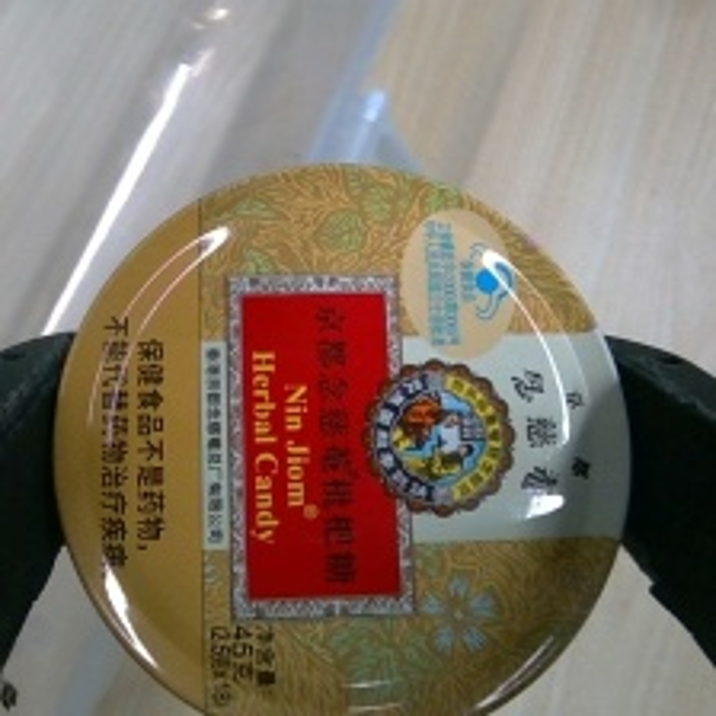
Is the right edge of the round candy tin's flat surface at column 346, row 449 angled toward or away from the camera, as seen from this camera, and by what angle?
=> 7° away from the camera.
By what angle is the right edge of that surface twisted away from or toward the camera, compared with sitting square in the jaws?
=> 1° away from the camera.
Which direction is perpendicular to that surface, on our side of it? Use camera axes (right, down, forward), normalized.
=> x=0.14, y=-0.11, z=-0.98
